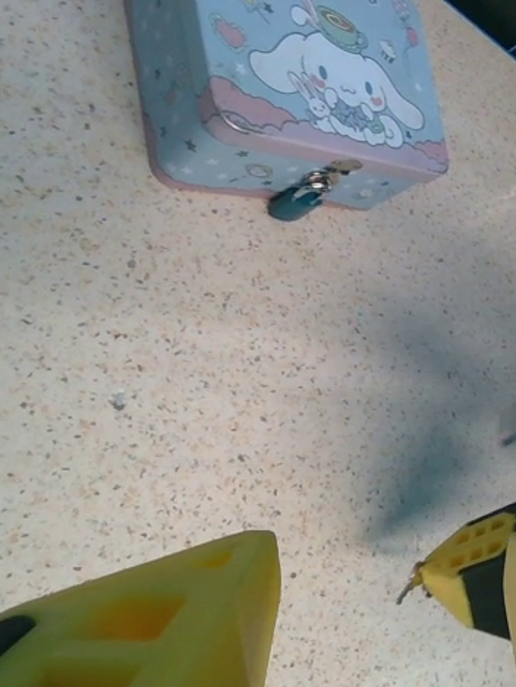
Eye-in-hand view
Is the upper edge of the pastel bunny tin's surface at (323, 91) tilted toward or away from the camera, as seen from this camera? Away
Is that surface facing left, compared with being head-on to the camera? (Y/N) N
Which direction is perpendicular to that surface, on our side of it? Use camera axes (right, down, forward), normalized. x=0.53, y=-0.19, z=-0.83
